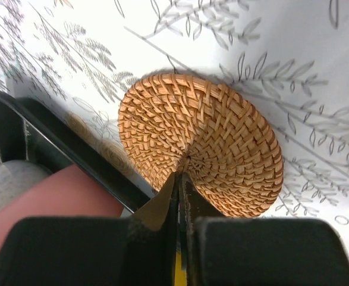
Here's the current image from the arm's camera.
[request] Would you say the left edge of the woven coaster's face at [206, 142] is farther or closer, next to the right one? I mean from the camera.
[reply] farther
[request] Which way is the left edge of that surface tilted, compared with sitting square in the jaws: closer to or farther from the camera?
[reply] farther from the camera
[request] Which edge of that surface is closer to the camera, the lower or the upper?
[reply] the upper edge
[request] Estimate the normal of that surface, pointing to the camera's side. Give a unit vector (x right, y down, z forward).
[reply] [-0.49, 0.56, -0.67]
